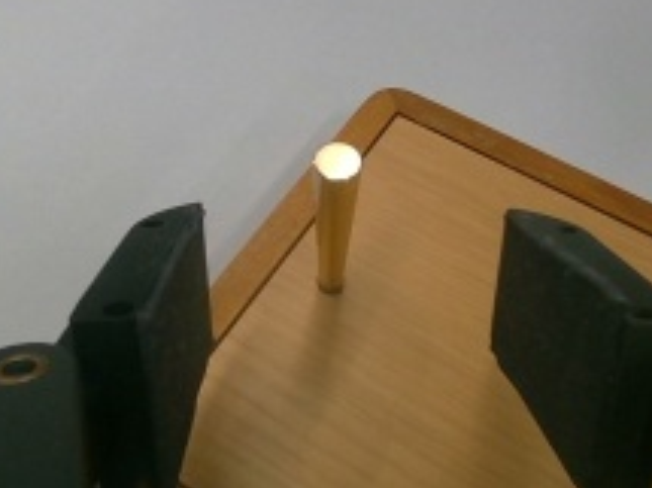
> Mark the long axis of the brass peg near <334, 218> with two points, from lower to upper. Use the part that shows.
<328, 292> and <340, 143>
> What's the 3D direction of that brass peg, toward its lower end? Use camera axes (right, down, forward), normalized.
x=-0.04, y=0.59, z=0.81
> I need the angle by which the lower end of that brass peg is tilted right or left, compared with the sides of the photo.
left by 4°
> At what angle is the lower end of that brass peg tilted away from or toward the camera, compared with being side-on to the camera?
away by 52°
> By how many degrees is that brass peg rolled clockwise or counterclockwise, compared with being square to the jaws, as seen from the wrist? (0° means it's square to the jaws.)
clockwise by 1°
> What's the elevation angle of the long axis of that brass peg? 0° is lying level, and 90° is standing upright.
86°
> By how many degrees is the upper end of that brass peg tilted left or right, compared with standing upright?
left by 3°
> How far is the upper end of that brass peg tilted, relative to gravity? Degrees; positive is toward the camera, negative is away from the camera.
-1
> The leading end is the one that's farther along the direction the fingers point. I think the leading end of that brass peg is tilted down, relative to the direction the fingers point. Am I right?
yes
